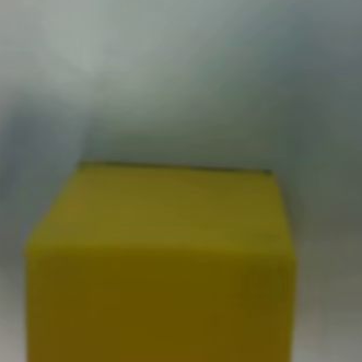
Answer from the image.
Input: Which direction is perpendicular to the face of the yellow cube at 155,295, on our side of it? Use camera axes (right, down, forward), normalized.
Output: x=-0.02, y=0.23, z=-0.97
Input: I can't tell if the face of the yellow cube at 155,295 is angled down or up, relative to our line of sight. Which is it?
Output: down
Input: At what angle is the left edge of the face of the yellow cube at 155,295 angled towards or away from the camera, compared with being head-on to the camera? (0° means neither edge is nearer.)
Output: away by 3 degrees
